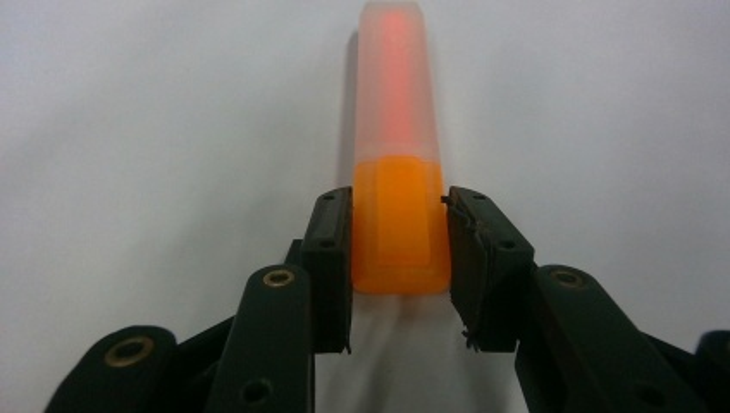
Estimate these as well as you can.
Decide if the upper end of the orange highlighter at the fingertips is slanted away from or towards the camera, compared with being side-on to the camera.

Away from the camera

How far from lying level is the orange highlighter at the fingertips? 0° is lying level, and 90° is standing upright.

0°

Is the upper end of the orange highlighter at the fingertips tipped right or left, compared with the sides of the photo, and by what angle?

3° left

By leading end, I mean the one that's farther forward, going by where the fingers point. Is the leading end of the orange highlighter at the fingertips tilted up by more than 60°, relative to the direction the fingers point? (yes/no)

No

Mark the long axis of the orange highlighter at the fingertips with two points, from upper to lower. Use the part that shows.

(388, 2) and (402, 293)

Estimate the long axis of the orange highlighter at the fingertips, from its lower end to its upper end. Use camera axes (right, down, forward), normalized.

[0.00, -0.88, 0.48]

